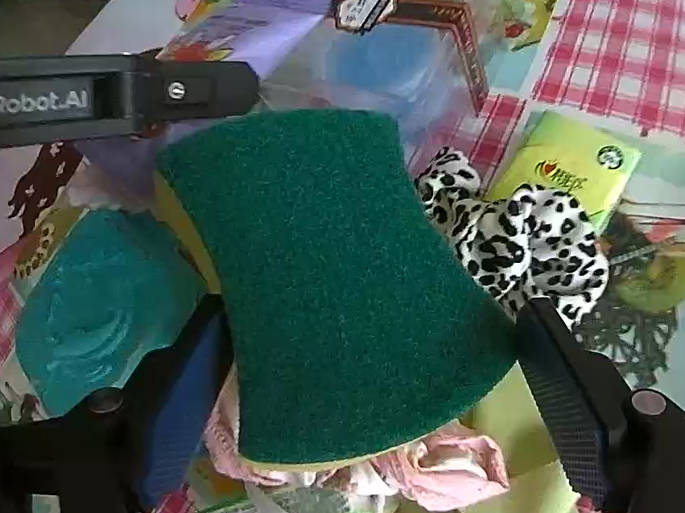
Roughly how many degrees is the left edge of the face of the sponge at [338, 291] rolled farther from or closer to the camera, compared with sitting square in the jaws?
Closer by 11°.
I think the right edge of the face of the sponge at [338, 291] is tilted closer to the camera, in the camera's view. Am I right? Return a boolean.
False
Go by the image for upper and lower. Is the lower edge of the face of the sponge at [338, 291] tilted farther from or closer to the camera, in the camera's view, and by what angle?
Closer by 18°.
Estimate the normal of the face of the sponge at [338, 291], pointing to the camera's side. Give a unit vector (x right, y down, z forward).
(0.15, -0.38, -0.91)
